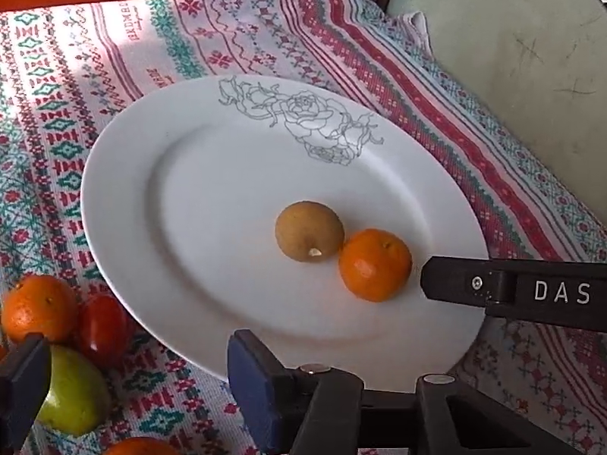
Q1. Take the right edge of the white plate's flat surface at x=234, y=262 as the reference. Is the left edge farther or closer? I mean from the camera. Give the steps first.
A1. Normal (right, down, forward): (0.29, -0.66, -0.69)
Result: closer

